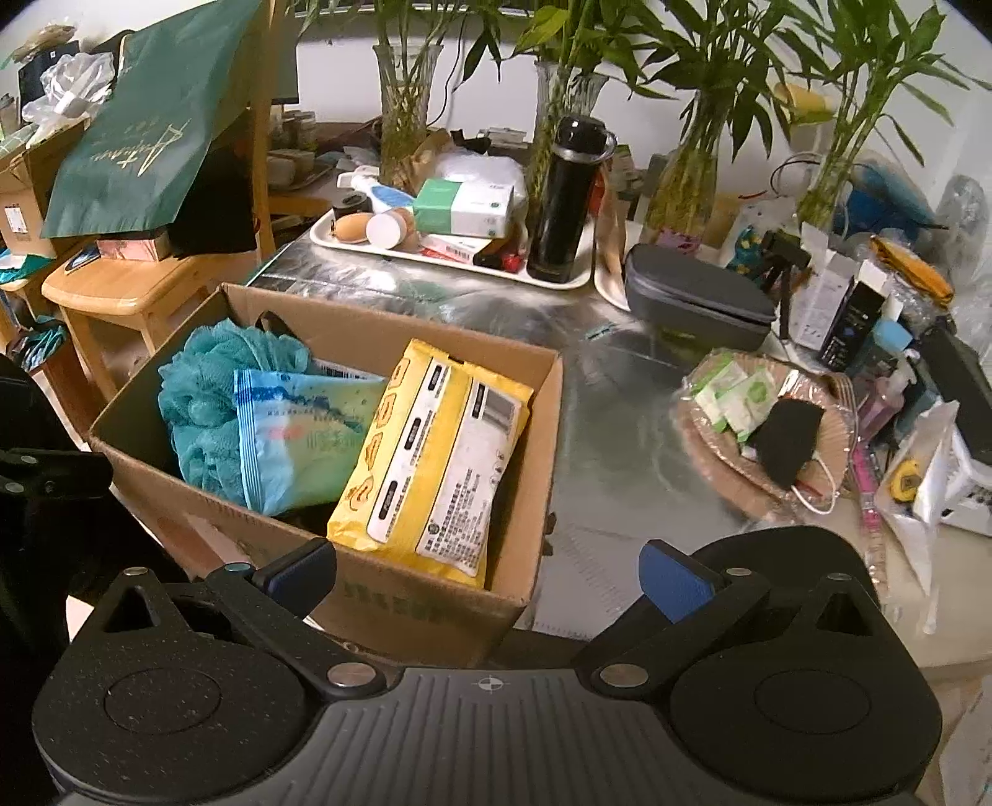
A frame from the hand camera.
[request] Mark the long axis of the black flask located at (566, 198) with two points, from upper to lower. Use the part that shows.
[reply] (585, 116) and (547, 281)
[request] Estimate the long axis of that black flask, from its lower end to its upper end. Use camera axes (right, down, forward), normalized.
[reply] (0.13, -0.64, -0.76)
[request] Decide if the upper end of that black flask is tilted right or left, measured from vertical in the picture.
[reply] right
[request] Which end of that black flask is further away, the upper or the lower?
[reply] lower
